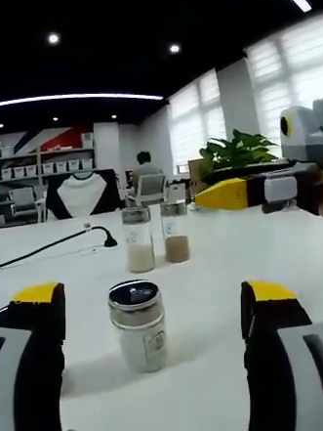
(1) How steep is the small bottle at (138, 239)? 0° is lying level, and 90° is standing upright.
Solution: 90°
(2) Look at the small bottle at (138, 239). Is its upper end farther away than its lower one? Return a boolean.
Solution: False
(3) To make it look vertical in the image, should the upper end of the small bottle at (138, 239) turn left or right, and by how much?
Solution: Turn it right by 7°
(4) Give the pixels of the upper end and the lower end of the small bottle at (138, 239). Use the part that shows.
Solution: (135, 207) and (142, 272)
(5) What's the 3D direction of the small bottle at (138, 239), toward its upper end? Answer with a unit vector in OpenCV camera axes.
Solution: x=-0.09, y=-0.98, z=-0.19
